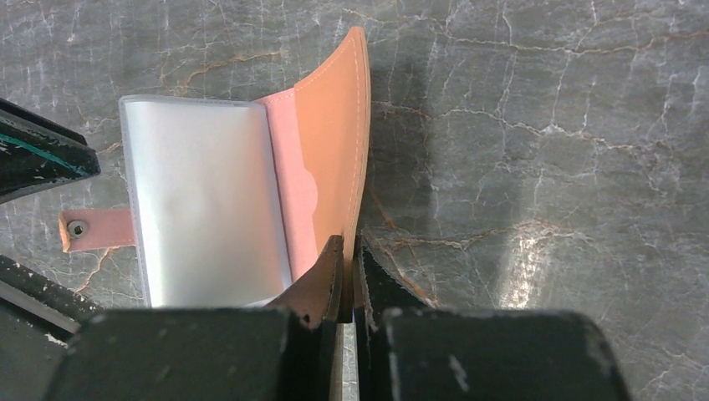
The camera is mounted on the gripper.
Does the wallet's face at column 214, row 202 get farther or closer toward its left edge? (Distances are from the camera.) Closer
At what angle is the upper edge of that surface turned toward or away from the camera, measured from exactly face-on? Away from the camera by 9°
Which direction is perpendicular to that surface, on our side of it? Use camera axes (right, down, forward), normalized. (0.61, -0.15, -0.78)
